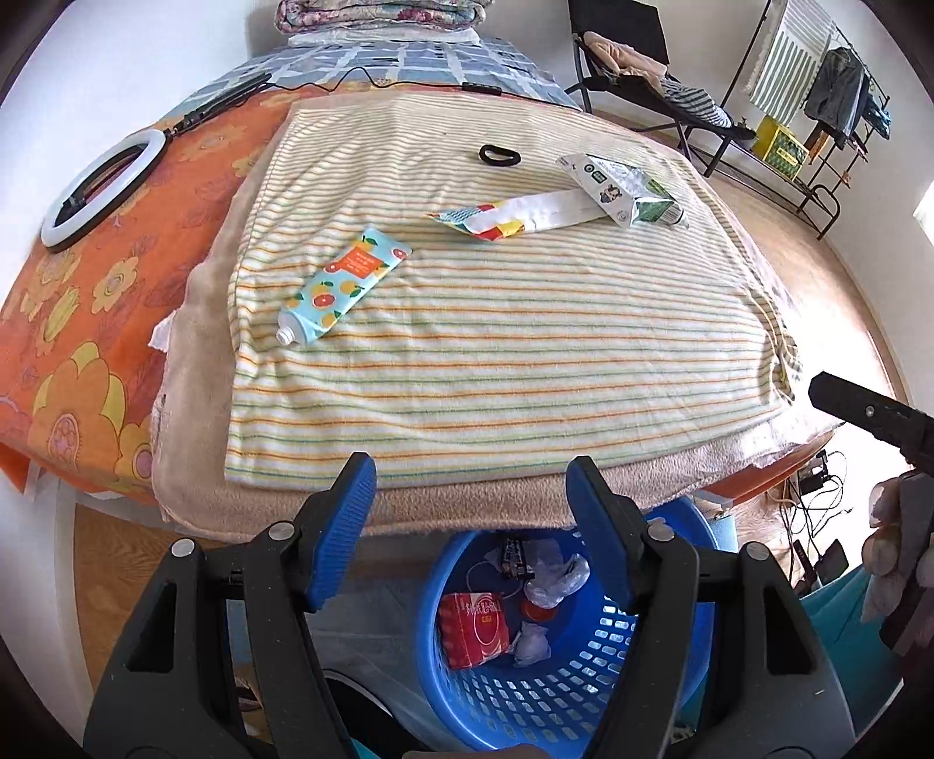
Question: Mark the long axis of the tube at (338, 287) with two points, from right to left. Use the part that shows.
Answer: (400, 234) and (280, 343)

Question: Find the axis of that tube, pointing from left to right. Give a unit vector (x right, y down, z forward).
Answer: (0.44, -0.71, 0.54)

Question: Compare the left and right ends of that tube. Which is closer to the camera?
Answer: the left end

